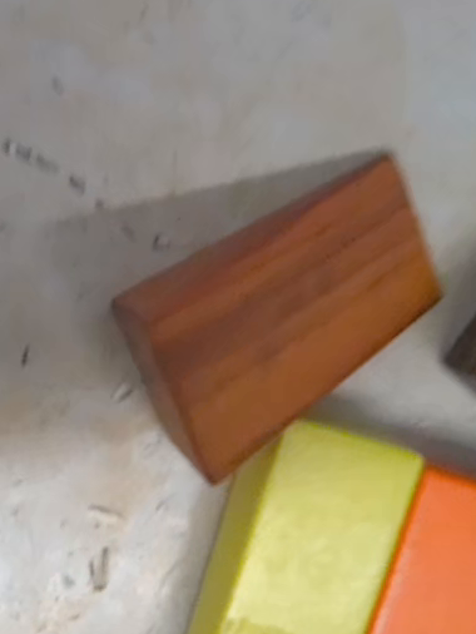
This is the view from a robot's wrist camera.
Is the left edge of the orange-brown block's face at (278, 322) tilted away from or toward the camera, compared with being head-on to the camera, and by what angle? 38 degrees toward
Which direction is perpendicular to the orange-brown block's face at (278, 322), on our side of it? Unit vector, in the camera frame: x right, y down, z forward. (0.58, 0.00, -0.81)
